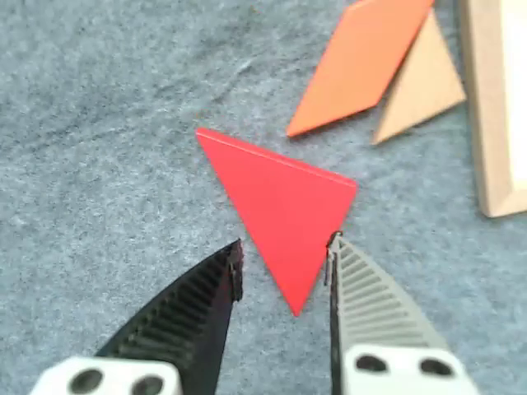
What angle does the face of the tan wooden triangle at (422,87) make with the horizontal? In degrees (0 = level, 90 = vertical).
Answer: 1°
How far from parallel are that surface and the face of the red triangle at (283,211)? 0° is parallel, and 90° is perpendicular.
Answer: 2°
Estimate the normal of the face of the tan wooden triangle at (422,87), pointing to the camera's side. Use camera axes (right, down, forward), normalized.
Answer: x=-0.09, y=0.35, z=-0.93
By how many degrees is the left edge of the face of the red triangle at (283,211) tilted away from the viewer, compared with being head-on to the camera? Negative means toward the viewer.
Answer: 4
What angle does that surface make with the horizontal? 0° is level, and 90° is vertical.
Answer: 2°
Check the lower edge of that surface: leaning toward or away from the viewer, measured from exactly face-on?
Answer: away
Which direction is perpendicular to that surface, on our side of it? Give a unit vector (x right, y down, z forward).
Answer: x=-0.12, y=0.38, z=-0.92
